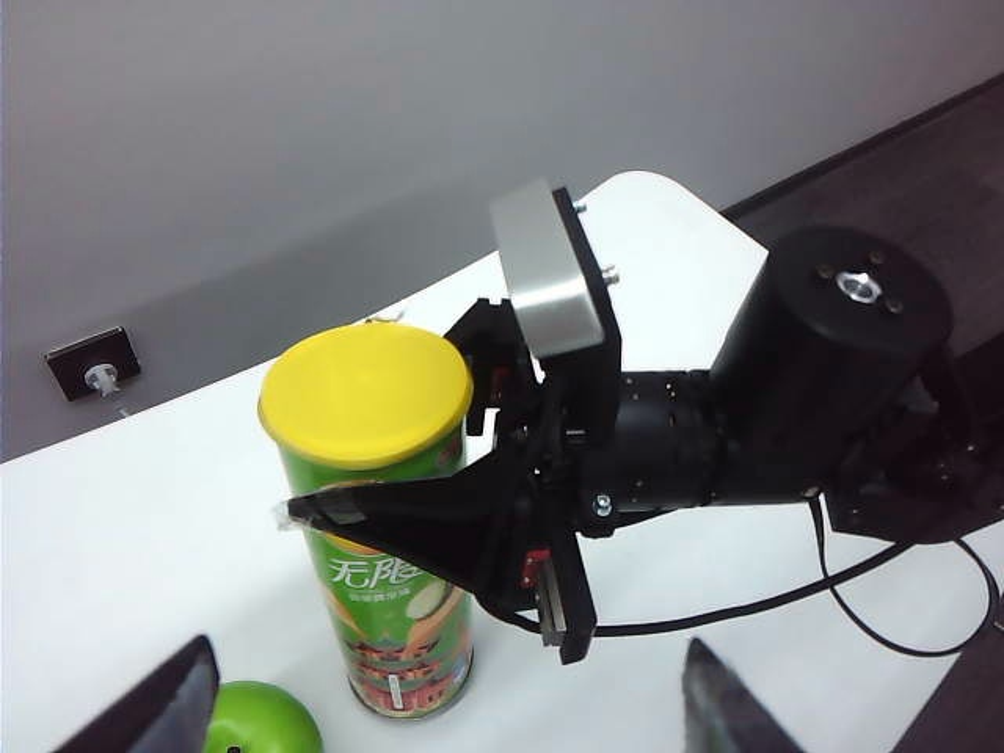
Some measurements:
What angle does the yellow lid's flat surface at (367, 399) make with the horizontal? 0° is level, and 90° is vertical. 5 deg
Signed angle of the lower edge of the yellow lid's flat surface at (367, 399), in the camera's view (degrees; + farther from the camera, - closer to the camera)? -41
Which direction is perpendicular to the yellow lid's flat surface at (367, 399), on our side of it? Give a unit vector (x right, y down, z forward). (0.12, -0.68, -0.72)
